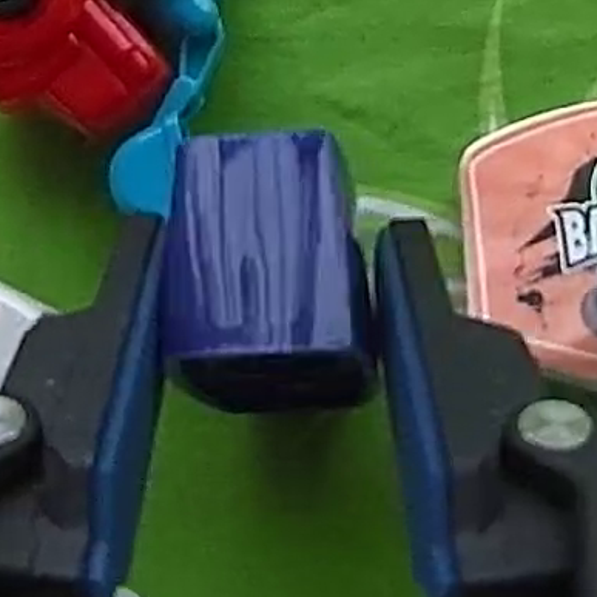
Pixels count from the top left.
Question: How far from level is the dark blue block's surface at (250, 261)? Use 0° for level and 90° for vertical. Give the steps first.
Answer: Normal (right, down, forward): [-0.19, -0.24, -0.95]
Up: [-0.15, -0.11, -0.98]
Result: 8 deg

